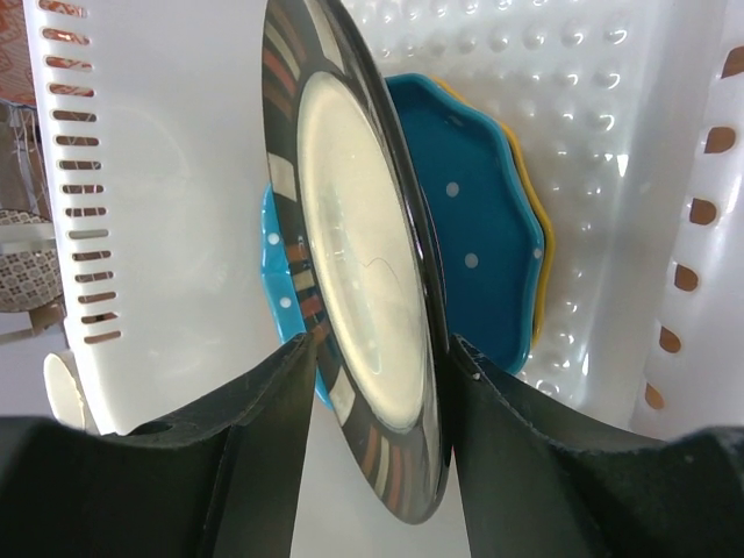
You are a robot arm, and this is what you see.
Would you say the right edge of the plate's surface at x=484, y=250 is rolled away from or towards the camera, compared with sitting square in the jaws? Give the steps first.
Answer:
Normal (right, down, forward): (-0.75, 0.14, -0.64)
Line between the fingertips: (1.00, 0.00, -0.02)
Result: towards
